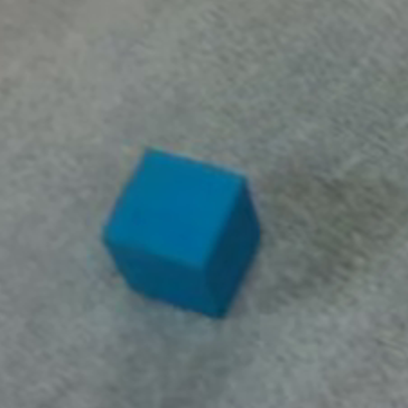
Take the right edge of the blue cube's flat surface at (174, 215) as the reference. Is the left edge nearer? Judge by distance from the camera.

no

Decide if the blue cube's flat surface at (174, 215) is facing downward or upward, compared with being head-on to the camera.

up

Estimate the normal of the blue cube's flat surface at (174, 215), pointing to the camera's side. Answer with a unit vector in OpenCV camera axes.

(-0.19, -0.46, -0.87)

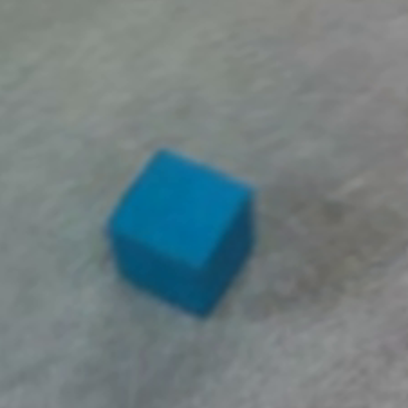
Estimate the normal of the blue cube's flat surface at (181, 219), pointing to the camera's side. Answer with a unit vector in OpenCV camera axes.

(-0.07, -0.49, -0.87)

